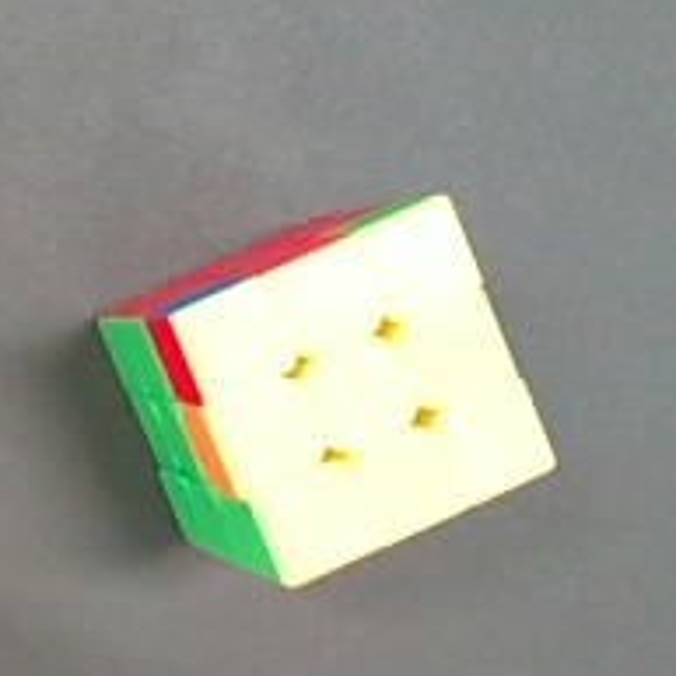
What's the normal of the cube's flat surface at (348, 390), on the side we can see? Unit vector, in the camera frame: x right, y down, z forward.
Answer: x=0.42, y=0.02, z=-0.91
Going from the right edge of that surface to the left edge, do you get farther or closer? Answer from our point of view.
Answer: closer
